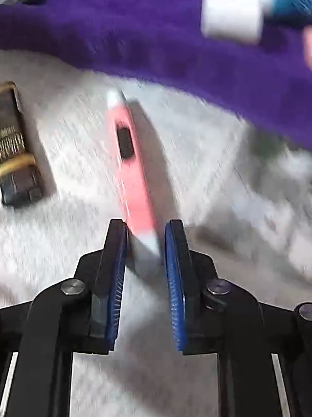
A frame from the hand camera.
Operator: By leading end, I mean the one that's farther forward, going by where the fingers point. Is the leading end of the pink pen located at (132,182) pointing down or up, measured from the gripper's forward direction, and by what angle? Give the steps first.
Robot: Ends: upper (114,90); lower (152,273)
Axis, lower to upper (right, down, forward): [-0.22, -0.93, 0.28]
Fingers: [-0.03, -0.43, 0.90]
Result: up by 47°
